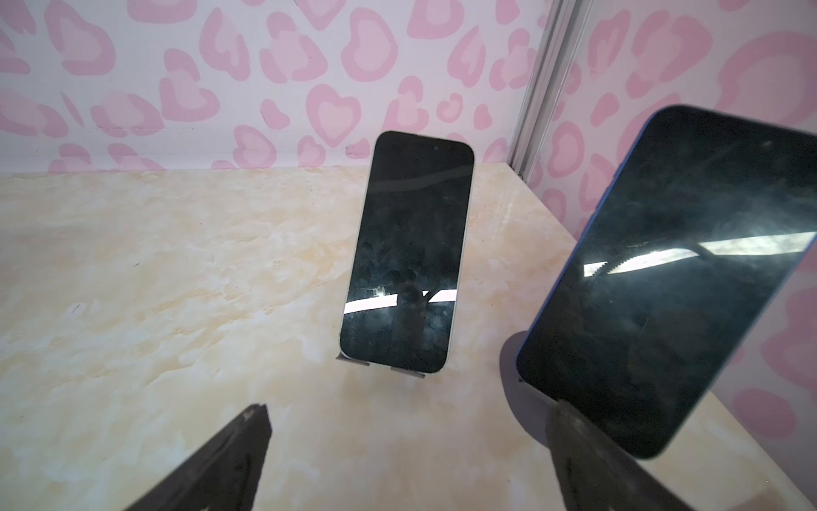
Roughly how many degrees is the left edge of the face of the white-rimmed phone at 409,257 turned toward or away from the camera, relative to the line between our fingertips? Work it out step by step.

Normal (right, down, forward): [-0.01, -0.11, -0.99]
Line between the fingertips: [1.00, 0.00, 0.02]
Result: away from the camera by 2 degrees

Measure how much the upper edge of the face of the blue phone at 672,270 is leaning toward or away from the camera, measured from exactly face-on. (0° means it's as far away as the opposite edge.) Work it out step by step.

Normal (right, down, forward): [-0.46, 0.06, -0.88]
Result: toward the camera by 6 degrees

